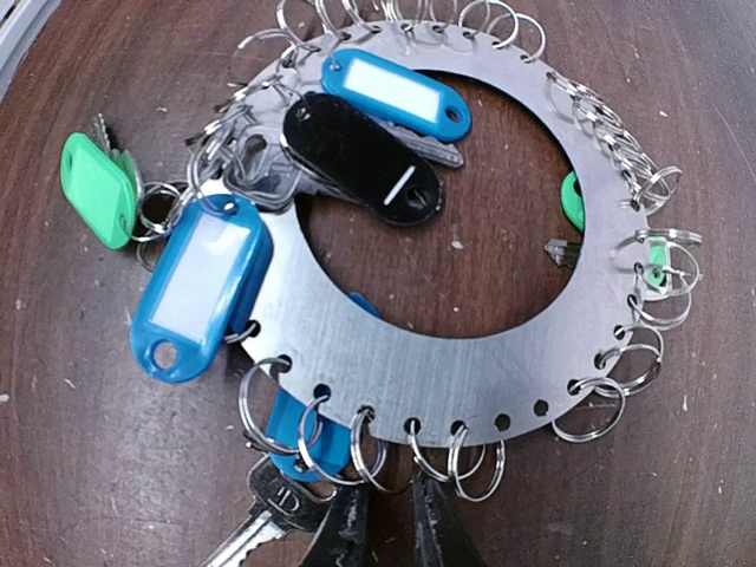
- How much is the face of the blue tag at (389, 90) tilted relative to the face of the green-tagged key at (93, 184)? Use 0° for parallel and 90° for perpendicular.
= 31°
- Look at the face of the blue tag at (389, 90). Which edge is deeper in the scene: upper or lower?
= the upper edge
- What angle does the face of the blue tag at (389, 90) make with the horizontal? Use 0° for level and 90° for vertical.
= 8°
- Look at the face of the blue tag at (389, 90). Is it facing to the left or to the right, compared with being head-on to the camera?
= to the right
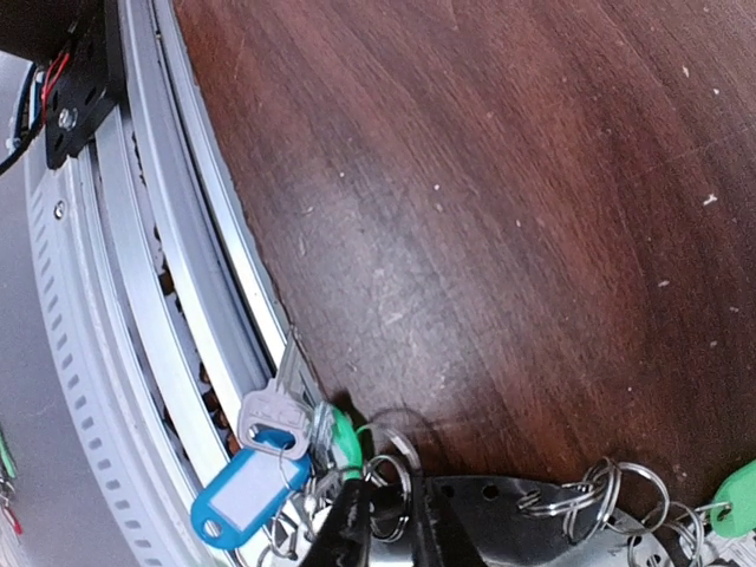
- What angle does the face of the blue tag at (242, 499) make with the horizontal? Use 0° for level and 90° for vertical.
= 26°
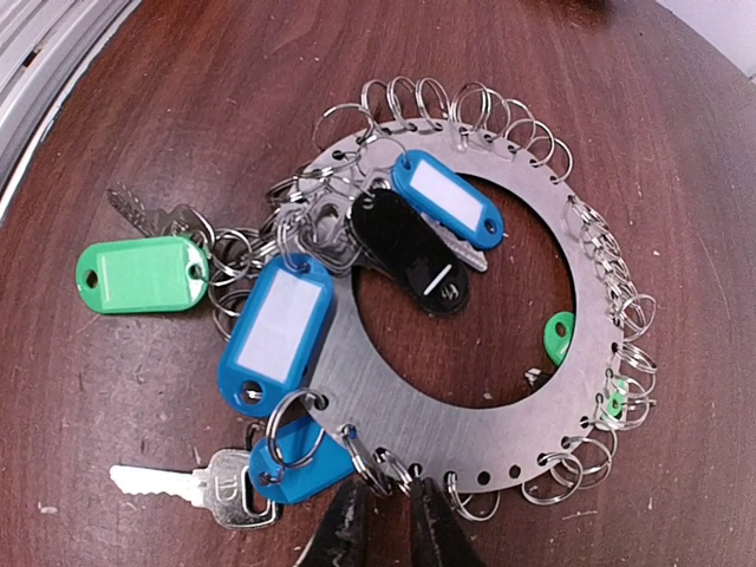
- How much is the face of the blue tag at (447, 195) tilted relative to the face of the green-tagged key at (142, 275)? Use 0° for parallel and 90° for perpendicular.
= 20°
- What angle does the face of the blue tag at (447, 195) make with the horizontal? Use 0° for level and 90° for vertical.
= 9°
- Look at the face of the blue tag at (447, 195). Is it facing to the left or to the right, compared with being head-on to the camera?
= to the right
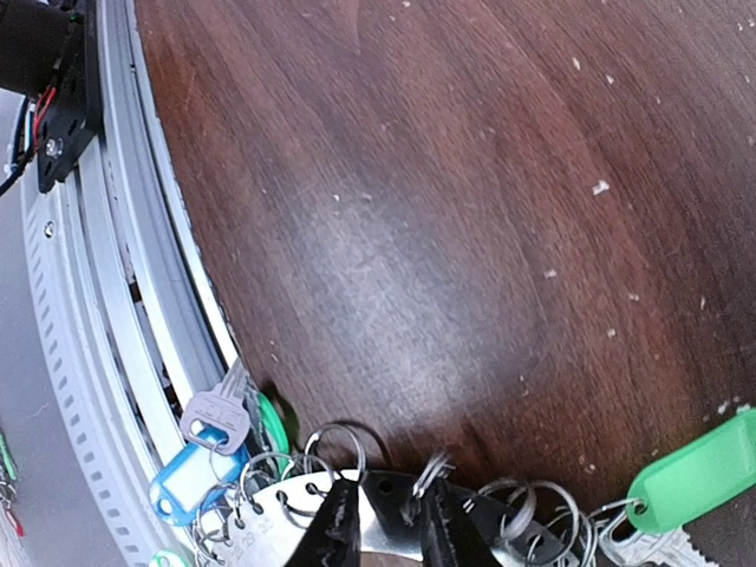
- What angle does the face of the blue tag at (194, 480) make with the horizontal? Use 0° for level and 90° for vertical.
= 18°
